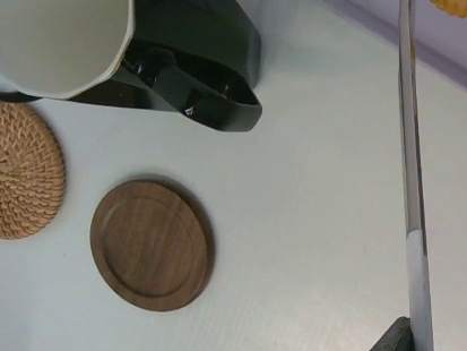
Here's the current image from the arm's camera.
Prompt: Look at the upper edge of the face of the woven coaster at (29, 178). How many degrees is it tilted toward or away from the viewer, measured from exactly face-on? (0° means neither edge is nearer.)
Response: 5° toward

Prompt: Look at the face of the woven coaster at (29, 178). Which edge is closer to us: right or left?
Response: right

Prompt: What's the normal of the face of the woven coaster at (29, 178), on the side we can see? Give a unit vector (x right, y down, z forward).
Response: [-0.57, 0.02, -0.82]

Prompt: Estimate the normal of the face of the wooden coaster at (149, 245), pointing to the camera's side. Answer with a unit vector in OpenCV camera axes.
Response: [-0.57, 0.02, -0.82]

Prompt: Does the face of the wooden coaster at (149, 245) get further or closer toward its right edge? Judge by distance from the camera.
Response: closer

